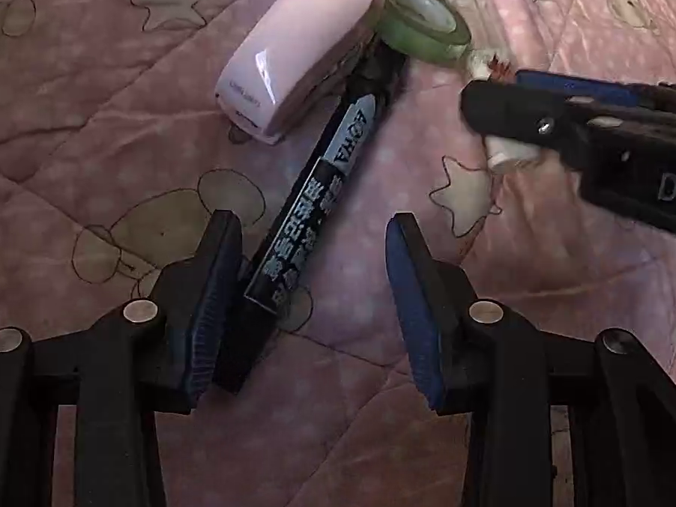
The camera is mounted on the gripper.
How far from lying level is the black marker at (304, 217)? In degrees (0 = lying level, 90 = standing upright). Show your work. Ends: lower (215, 384); upper (390, 45)
Axis, upper to lower (right, down, forward): [-0.41, 0.88, -0.24]
Up: [0.24, -0.20, -0.95]
Result: 3 deg
